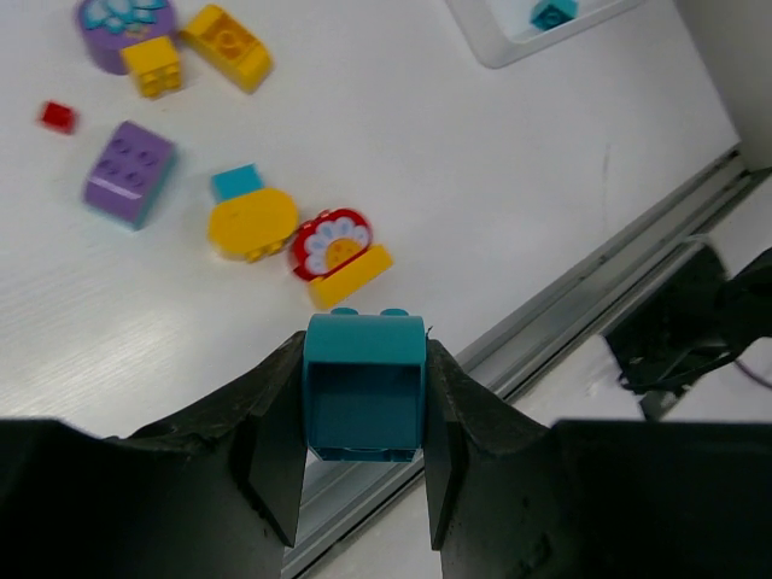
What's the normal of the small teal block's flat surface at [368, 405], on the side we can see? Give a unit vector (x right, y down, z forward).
x=-0.03, y=-0.08, z=-1.00
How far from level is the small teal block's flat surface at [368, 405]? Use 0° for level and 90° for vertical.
23°
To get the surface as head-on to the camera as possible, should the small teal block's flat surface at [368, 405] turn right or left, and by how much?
turn it 4° right
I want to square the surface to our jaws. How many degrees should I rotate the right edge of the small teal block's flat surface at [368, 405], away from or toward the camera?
turn it 1° away from the camera
